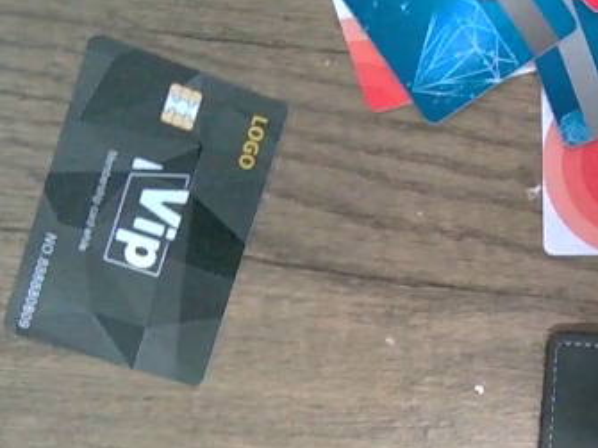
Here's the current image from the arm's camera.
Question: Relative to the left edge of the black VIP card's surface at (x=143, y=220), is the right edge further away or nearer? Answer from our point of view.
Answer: nearer

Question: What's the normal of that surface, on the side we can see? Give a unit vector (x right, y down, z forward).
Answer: (-0.21, -0.11, -0.97)

